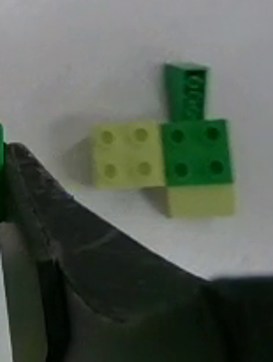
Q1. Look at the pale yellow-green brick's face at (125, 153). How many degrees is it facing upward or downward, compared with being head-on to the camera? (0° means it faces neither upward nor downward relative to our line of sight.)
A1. up by 5 deg

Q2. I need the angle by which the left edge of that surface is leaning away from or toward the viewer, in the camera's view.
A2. 0 deg

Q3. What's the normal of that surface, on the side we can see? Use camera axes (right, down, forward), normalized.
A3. [0.02, -0.05, -1.00]

